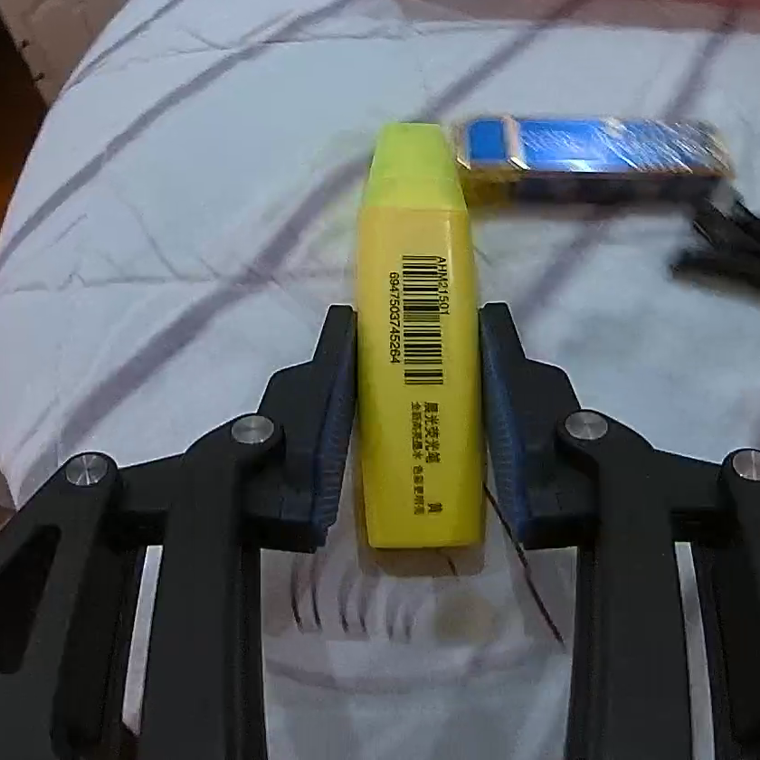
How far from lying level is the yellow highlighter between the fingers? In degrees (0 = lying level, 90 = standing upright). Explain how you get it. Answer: Ends: upper (415,123); lower (421,547)
Axis, lower to upper (right, down, forward): (0.00, -0.99, 0.10)
Up: (-0.06, -0.35, -0.93)
Result: 15 deg
